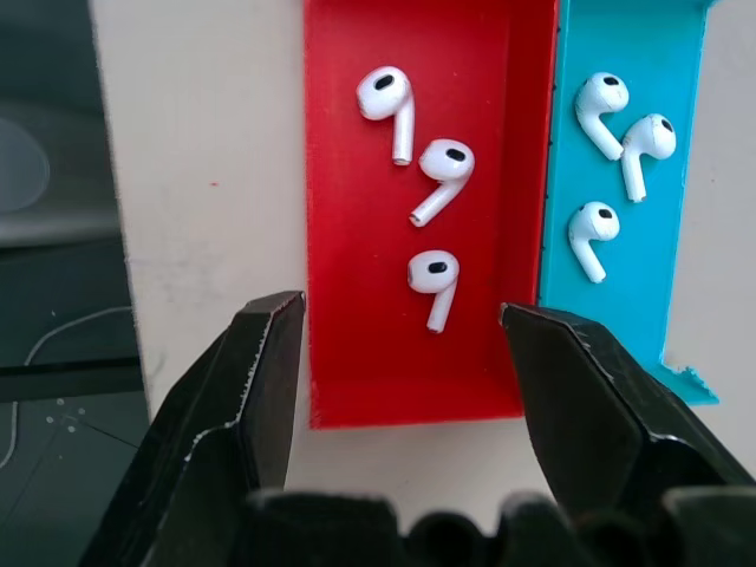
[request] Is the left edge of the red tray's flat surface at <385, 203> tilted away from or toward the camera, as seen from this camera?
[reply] toward
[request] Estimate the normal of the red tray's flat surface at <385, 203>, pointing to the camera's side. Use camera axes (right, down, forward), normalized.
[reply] [0.15, 0.20, -0.97]
